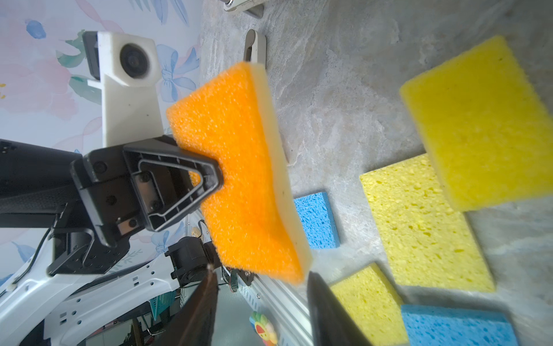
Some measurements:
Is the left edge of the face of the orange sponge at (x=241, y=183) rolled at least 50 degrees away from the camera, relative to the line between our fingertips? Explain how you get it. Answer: Normal (right, down, forward): (-0.43, 0.29, -0.85)
Line between the fingertips: (1.00, 0.00, 0.08)
Result: No
